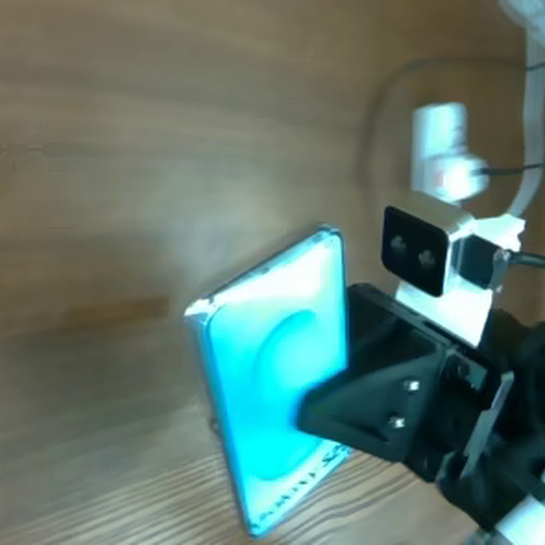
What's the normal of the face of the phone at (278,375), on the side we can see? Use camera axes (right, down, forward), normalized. (0.58, 0.40, -0.71)
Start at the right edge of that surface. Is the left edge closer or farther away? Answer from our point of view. Closer
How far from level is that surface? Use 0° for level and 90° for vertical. 16°
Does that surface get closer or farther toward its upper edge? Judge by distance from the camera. Closer
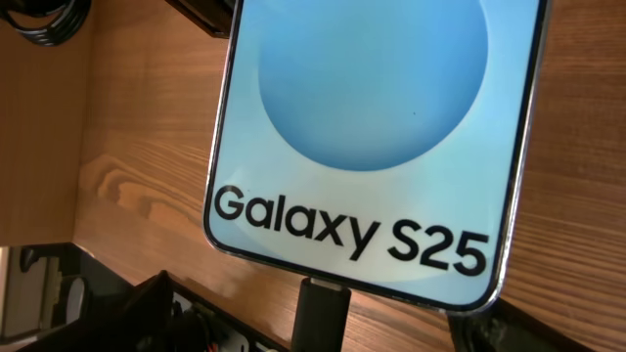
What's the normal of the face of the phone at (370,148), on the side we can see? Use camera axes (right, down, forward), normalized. (-0.30, -0.06, -0.95)
